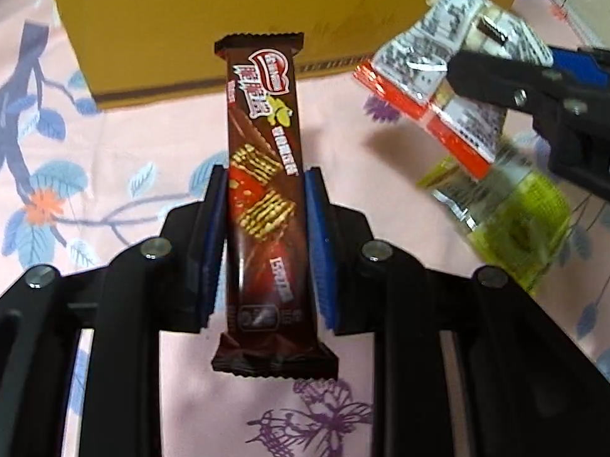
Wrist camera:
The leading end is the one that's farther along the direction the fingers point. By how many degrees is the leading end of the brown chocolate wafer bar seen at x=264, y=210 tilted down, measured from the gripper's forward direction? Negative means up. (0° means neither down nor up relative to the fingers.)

-38

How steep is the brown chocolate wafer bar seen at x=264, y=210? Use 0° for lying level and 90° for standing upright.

8°

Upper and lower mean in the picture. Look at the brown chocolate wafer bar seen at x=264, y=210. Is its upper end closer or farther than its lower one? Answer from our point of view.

farther

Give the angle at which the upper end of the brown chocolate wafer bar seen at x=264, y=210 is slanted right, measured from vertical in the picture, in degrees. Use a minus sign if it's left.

-2

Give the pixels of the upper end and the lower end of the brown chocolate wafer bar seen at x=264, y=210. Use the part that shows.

x=257, y=34 and x=271, y=383

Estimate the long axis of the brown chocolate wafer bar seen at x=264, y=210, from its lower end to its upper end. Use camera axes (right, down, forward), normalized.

[-0.08, -0.97, 0.23]

